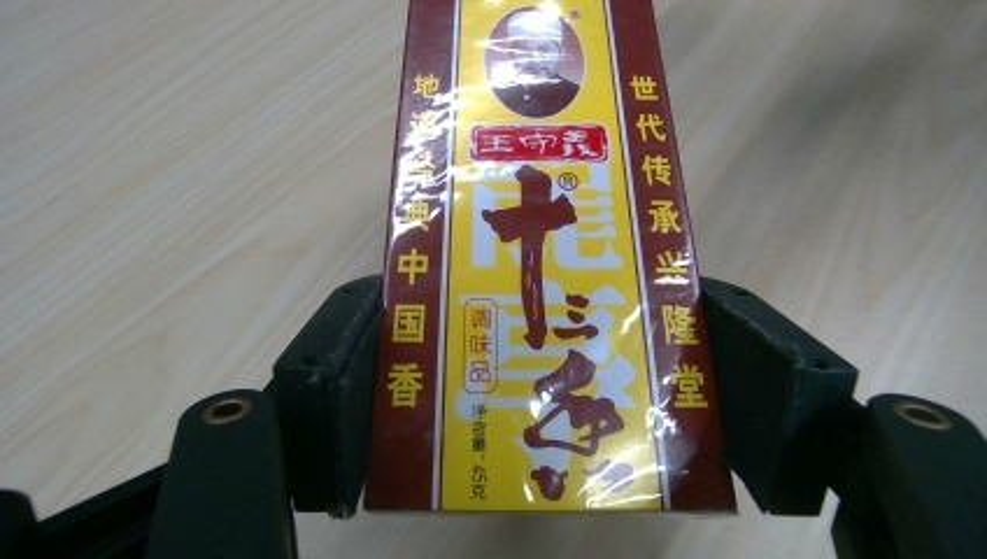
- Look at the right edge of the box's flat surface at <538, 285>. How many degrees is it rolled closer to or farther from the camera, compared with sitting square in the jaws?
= 0 degrees
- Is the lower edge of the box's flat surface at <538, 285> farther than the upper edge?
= No
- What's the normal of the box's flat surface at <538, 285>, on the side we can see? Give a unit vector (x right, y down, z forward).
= x=-0.01, y=-0.38, z=-0.92
